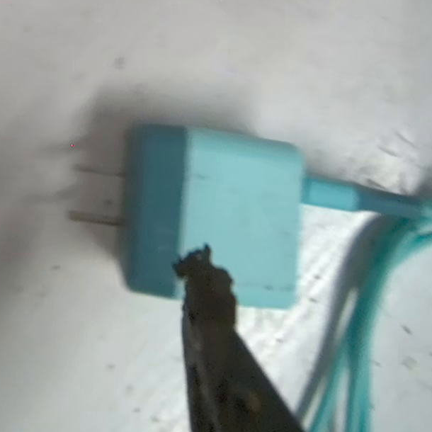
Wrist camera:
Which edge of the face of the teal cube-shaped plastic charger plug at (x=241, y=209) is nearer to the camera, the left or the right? the left edge
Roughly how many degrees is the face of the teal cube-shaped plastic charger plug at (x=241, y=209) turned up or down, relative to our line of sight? down by 7 deg
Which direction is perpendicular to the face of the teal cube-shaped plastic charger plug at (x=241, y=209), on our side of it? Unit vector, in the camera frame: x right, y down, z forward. (0.37, 0.13, -0.92)
